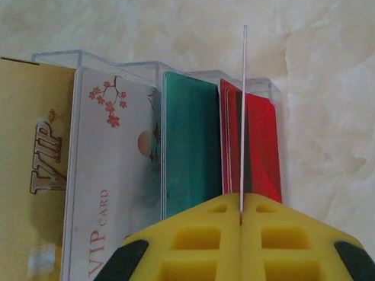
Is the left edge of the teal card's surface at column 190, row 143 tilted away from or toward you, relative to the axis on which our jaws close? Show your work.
Normal (right, down, forward): [0.60, -0.11, -0.79]
Line between the fingertips: [0.98, 0.02, -0.17]
Result: Toward me.
